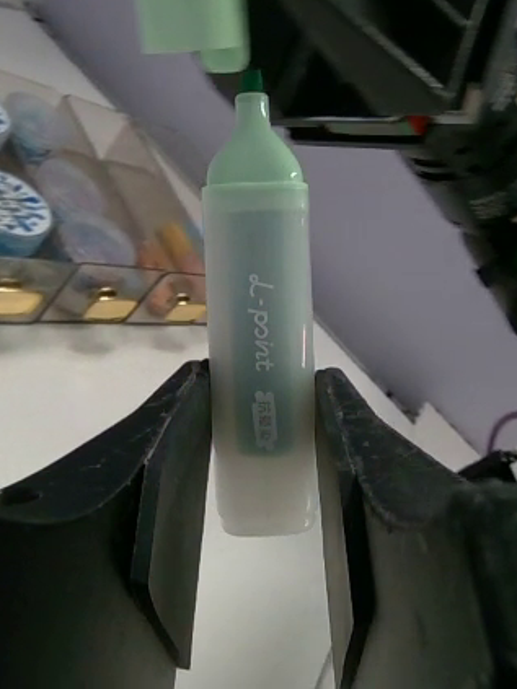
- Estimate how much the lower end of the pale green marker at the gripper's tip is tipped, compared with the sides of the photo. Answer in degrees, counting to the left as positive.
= -2
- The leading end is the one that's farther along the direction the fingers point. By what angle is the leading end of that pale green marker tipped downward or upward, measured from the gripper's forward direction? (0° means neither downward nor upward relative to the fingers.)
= 41 degrees upward
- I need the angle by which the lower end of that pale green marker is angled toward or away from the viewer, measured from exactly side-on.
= 2 degrees away from the viewer
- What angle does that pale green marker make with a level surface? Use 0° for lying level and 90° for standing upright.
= 38 degrees
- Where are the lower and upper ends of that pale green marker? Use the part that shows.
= (266, 535) and (250, 72)
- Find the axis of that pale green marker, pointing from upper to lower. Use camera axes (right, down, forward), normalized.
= (0.04, 1.00, 0.09)
